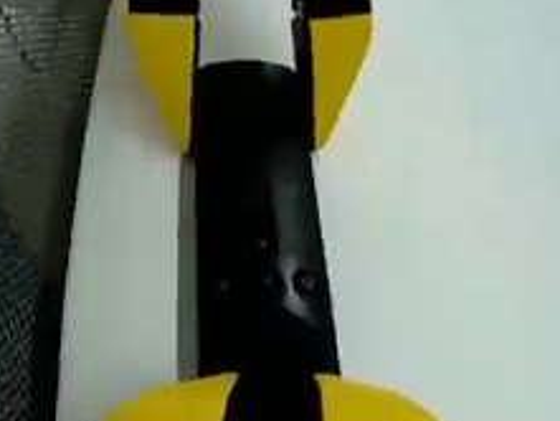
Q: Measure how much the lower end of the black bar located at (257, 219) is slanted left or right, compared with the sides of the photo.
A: right by 2 degrees
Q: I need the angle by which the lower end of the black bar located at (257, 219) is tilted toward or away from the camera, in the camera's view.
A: toward by 32 degrees
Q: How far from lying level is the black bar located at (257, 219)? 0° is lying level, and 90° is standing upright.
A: 2 degrees
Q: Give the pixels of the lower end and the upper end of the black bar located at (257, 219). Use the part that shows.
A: (264, 377) and (251, 61)
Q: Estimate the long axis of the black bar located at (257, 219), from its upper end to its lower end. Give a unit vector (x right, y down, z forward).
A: [0.06, 0.86, -0.50]
